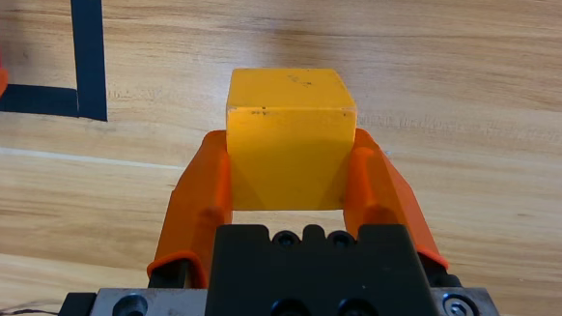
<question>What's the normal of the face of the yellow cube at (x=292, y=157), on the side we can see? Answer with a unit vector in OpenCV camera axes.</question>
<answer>(0.05, 0.49, -0.87)</answer>
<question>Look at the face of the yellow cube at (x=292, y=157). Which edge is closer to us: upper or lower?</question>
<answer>Upper</answer>
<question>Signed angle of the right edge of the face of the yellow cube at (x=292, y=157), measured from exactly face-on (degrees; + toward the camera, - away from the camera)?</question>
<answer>-5</answer>
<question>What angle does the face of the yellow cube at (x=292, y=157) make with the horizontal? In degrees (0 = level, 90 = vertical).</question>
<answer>8°</answer>
